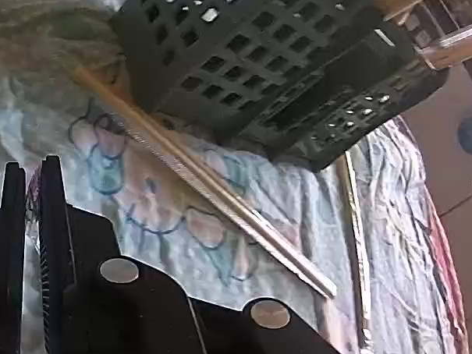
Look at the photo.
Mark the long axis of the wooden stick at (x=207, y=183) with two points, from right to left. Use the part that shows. (x=334, y=296) and (x=75, y=70)
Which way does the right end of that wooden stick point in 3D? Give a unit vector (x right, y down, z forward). [0.63, 0.57, 0.52]
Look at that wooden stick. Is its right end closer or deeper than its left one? deeper
